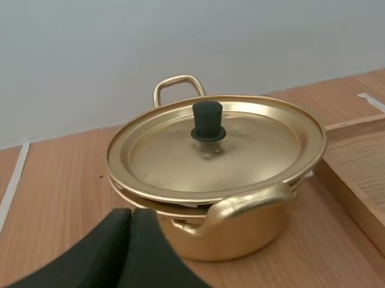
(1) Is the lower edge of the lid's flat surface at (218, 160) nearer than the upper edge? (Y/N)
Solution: Y
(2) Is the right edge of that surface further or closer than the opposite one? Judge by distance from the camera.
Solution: closer
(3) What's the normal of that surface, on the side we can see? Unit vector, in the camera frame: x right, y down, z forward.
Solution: [-0.13, -0.85, -0.52]
